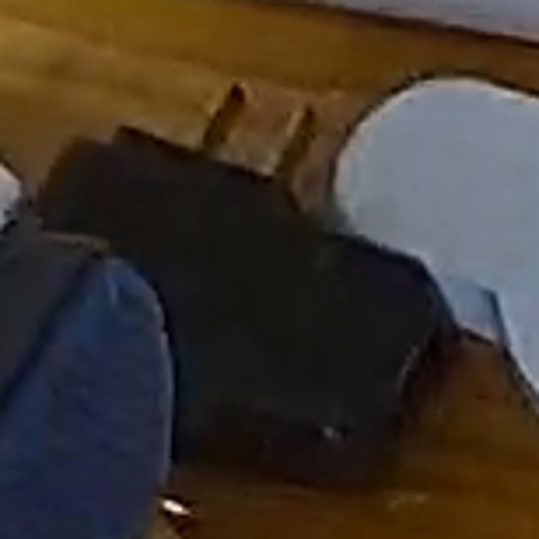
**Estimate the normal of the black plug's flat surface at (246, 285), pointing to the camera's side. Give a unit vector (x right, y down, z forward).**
(-0.29, -0.44, -0.85)

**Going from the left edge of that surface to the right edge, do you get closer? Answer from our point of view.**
yes

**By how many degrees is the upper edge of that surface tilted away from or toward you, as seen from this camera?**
27° away from me

